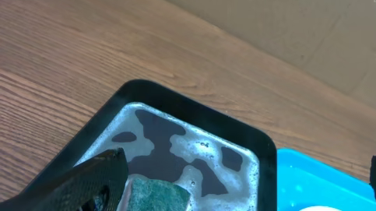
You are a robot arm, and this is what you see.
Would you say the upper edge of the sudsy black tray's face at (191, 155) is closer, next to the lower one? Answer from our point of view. nope
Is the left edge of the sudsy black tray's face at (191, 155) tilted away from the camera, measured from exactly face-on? nope
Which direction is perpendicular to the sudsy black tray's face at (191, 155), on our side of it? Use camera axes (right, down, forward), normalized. (0.32, -0.67, -0.67)
